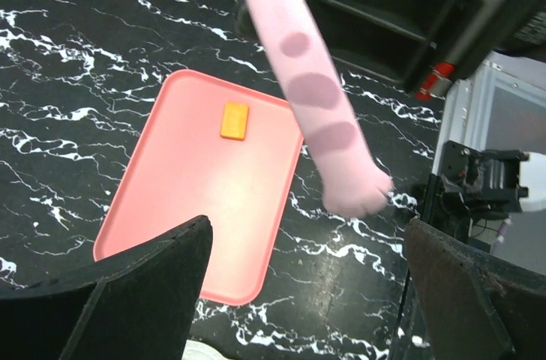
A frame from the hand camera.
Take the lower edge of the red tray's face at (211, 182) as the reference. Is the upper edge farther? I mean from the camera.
yes
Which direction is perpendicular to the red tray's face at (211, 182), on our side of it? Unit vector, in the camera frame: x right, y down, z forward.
[0.09, -0.23, -0.97]
